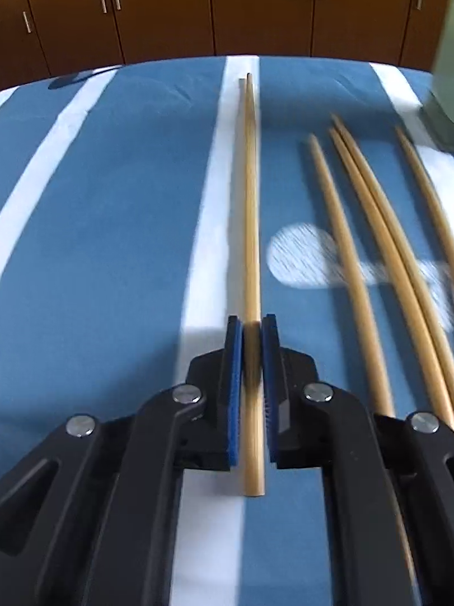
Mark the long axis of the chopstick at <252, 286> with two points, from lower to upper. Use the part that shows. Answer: <253, 496> and <251, 73>
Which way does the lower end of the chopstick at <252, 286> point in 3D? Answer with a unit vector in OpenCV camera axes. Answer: x=-0.04, y=0.88, z=-0.48
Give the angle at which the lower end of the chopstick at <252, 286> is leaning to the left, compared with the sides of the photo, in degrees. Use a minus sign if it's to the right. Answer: 0
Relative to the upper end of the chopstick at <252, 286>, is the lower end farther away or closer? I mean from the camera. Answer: Closer.
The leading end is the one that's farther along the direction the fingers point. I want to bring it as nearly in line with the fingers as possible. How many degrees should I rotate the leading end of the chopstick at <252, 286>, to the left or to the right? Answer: 0 degrees.
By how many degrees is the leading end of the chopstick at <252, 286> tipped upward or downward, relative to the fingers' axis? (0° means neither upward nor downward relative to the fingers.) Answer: 36 degrees up.
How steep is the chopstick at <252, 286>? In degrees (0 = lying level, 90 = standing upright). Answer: 2 degrees.
